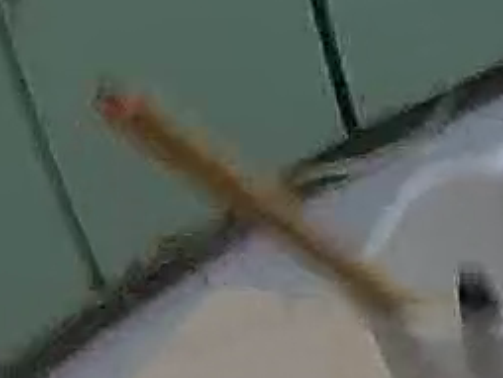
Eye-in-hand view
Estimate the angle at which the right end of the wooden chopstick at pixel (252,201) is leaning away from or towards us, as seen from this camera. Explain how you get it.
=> Ends: right (410,311); left (100,87)
Axis, left to right (right, down, forward): (0.74, 0.50, 0.45)
Result: 28° away from us
